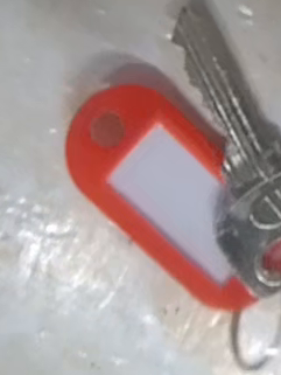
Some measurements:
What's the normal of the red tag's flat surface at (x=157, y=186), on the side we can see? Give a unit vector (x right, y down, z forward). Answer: [-0.17, 0.34, -0.92]
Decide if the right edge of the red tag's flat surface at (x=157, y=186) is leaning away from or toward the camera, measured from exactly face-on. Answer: Toward.
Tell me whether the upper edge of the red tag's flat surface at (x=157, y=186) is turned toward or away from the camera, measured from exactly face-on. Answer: Toward.
